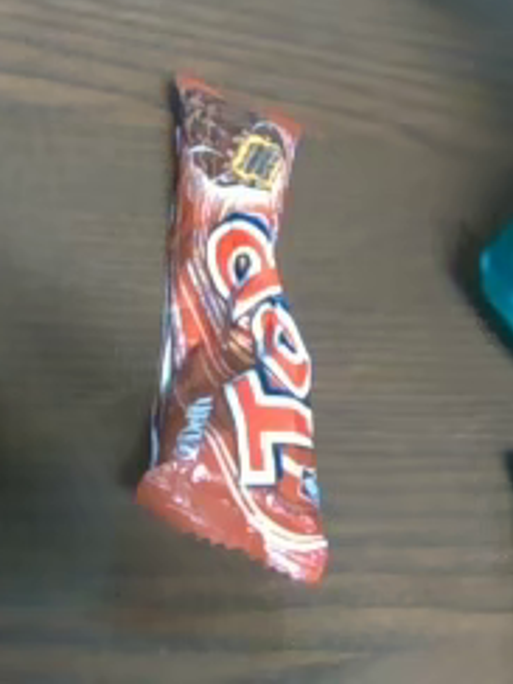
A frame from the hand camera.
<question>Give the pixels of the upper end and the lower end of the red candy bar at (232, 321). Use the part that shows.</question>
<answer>(232, 75) and (232, 586)</answer>
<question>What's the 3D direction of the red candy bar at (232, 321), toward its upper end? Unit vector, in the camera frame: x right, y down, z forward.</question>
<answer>[-0.02, -0.82, 0.57]</answer>
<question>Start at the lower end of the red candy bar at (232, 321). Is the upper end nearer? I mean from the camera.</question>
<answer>Nope.</answer>
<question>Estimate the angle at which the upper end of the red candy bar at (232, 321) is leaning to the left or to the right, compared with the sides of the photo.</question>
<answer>0 degrees.</answer>
